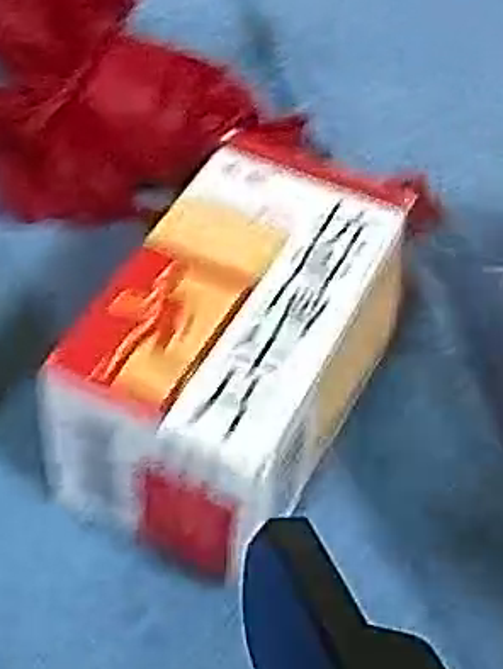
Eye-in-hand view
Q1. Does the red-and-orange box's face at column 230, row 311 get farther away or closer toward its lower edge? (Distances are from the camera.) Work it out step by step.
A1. Normal (right, down, forward): x=0.12, y=-0.63, z=-0.77
Result: closer

